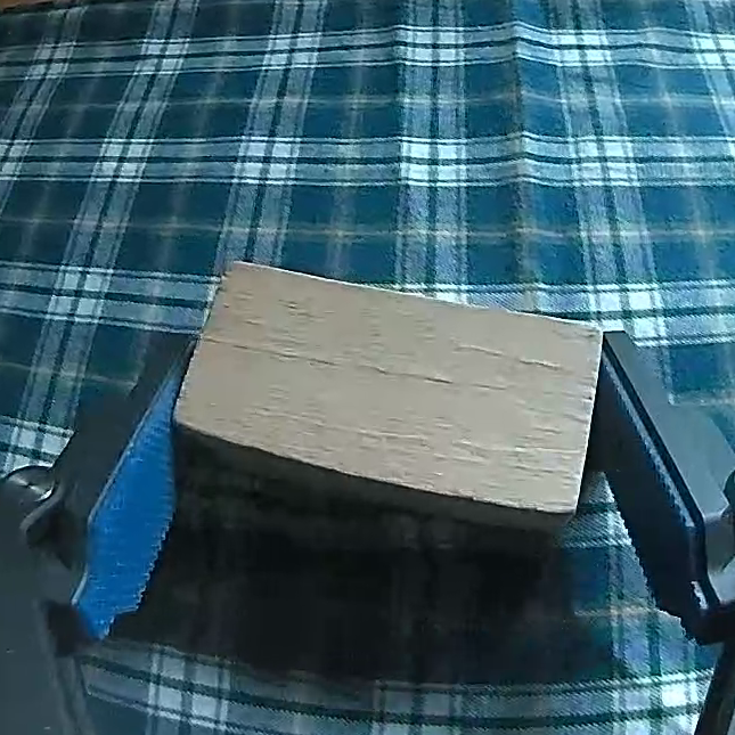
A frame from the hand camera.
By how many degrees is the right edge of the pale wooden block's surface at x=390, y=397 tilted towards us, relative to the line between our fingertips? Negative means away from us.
2
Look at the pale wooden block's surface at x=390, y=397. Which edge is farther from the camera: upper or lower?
the upper edge
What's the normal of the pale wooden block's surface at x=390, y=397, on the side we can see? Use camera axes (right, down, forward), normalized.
x=-0.08, y=-0.36, z=-0.93
